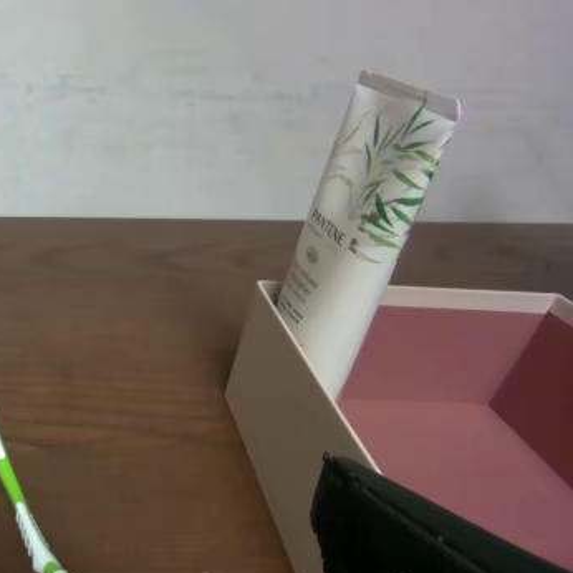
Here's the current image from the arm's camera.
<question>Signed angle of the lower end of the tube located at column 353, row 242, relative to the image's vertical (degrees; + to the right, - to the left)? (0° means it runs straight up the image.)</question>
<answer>-17</answer>
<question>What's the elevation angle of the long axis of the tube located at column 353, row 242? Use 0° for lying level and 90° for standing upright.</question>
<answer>86°</answer>
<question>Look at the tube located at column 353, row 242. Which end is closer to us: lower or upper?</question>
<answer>The upper end</answer>
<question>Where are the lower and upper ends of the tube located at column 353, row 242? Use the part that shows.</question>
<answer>column 307, row 391 and column 405, row 75</answer>
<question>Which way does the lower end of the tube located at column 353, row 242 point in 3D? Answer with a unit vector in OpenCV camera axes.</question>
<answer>x=-0.21, y=0.89, z=0.40</answer>
